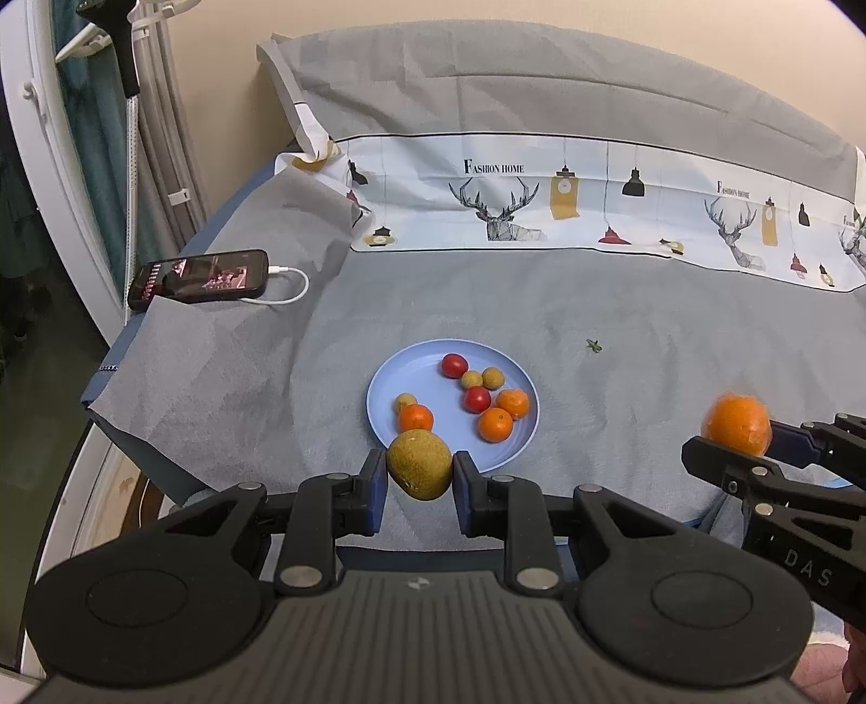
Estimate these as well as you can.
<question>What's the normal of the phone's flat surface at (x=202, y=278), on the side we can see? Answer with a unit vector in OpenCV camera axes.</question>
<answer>(0.18, -0.68, -0.71)</answer>
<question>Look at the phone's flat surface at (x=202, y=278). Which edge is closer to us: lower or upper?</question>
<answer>lower</answer>
